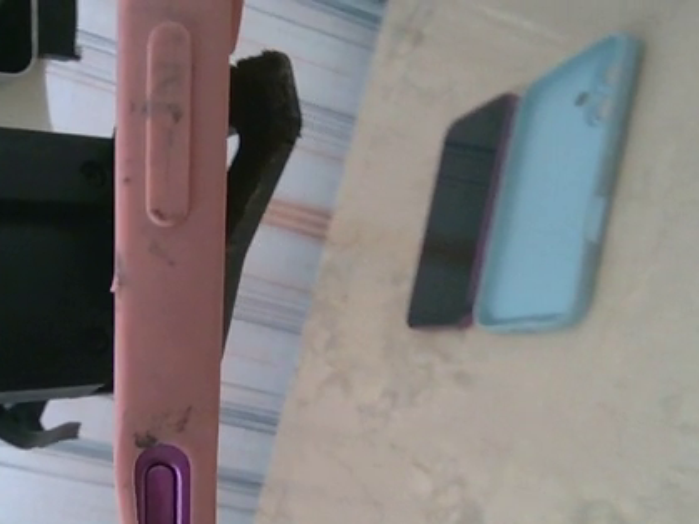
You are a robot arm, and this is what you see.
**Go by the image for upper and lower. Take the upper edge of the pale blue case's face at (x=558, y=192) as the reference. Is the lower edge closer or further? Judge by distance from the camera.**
closer

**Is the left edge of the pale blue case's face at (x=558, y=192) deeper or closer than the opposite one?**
deeper

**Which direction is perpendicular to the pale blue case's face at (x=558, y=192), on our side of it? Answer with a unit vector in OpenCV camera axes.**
[-0.88, -0.26, -0.40]

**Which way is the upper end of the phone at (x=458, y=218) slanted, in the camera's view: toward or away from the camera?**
away

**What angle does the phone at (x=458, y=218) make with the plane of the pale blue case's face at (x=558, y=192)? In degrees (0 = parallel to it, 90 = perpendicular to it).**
1 degree

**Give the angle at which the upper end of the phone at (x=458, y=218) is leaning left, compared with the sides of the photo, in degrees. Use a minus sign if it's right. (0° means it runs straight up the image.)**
-12

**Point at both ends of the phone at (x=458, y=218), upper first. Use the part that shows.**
(x=484, y=93) and (x=435, y=331)

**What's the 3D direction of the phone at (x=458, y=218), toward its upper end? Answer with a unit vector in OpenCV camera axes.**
[0.17, -0.96, 0.22]

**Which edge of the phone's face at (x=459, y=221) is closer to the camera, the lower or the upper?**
lower

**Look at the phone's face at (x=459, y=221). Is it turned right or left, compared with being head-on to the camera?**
left

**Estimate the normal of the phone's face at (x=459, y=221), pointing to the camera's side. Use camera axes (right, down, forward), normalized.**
[-0.87, -0.25, -0.42]

